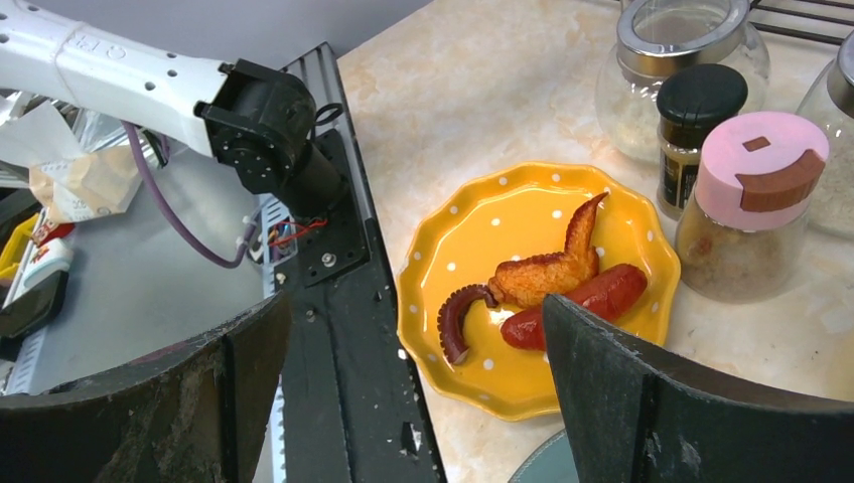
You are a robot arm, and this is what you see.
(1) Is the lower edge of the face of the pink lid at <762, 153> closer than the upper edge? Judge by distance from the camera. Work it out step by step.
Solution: Normal (right, down, forward): x=-0.40, y=-0.46, z=-0.79
Result: yes
